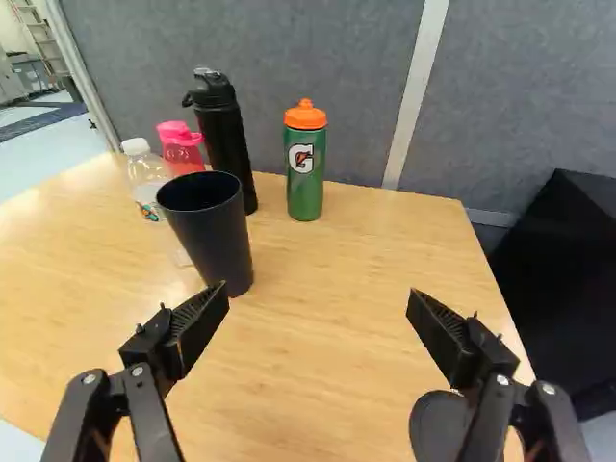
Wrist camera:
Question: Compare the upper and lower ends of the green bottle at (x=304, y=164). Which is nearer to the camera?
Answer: upper

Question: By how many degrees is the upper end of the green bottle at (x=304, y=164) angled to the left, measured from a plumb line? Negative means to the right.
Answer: -1

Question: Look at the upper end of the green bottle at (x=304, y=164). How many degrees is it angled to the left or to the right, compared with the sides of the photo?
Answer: 1° right

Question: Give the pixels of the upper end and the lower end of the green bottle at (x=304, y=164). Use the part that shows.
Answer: (x=305, y=98) and (x=304, y=220)

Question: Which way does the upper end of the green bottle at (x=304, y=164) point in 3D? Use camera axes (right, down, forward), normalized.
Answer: (0.02, -0.77, -0.63)

